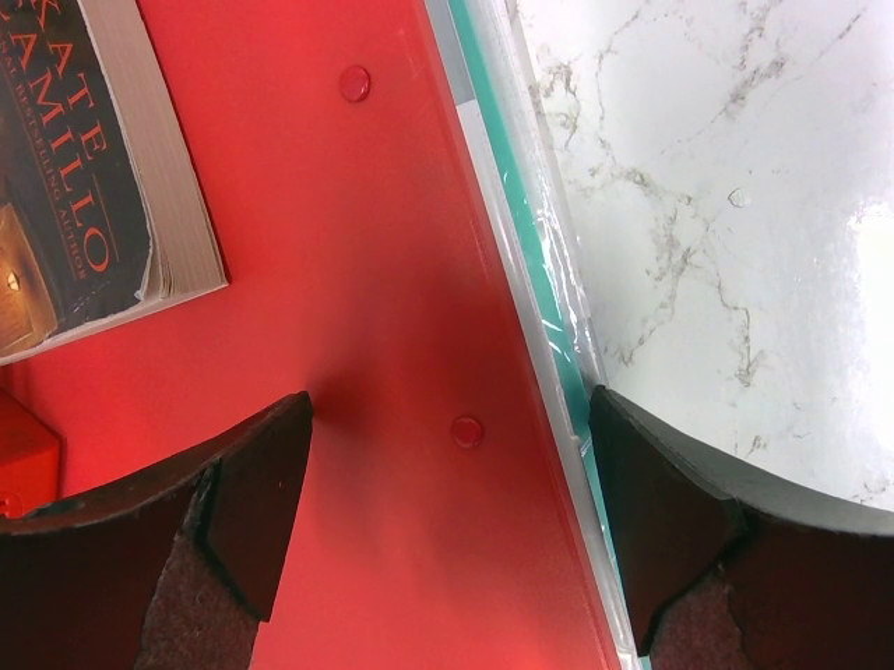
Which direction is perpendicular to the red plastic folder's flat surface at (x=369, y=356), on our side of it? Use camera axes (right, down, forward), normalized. [-0.33, 0.19, -0.93]
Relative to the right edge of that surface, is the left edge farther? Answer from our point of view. Yep.
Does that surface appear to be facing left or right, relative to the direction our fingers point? Left.
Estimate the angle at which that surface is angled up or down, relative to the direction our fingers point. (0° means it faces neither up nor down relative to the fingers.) 39° up.
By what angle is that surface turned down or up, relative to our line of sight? 15° down.
